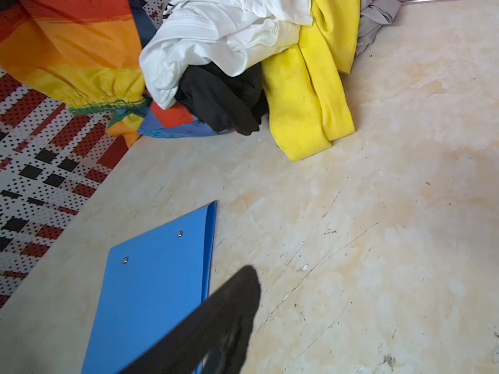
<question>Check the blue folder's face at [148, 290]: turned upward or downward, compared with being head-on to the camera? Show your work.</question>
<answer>Normal (right, down, forward): [-0.62, -0.40, -0.67]
Result: up</answer>
